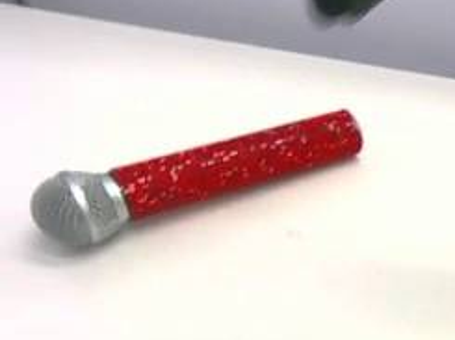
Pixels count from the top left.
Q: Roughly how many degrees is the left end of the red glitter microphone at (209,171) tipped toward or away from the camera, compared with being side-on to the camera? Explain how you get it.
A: Ends: left (35,221); right (358,128)
Axis, right to left (right, down, forward): x=-0.90, y=0.32, z=-0.30
Result: 17 deg toward
